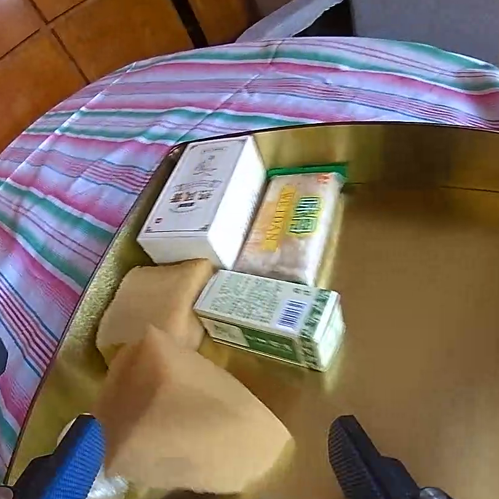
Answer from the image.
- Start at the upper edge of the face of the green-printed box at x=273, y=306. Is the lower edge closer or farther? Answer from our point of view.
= Closer
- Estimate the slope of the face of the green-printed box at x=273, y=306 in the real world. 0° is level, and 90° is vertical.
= 5 deg
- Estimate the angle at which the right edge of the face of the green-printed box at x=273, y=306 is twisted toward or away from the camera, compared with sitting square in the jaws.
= Toward the camera by 21 deg
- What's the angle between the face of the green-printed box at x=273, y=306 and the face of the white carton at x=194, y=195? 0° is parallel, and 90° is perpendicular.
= 4 deg
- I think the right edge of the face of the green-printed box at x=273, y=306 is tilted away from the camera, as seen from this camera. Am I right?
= No
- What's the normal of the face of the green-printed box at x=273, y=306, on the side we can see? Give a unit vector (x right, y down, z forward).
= [-0.28, -0.68, -0.68]
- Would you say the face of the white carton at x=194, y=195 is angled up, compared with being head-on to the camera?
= Yes
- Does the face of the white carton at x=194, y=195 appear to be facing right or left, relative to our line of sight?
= Left
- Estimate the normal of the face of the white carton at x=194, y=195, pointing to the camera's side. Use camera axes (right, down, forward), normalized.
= [-0.31, -0.62, -0.72]
